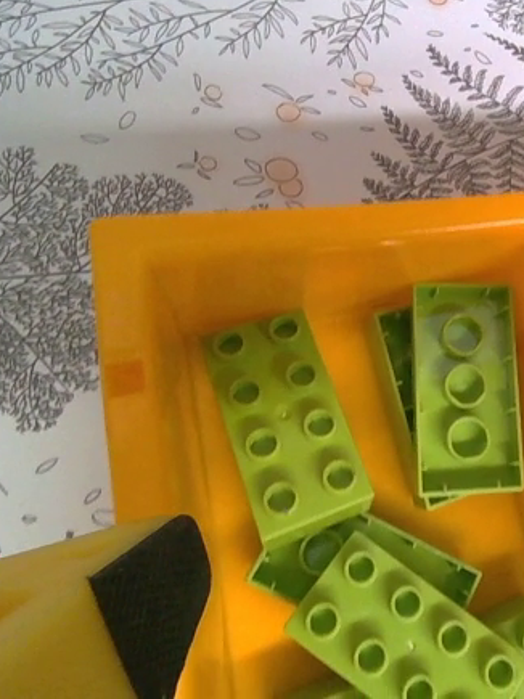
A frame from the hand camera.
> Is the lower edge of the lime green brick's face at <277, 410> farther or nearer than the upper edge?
nearer
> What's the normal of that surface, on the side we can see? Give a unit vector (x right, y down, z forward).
x=-0.06, y=-0.36, z=-0.93
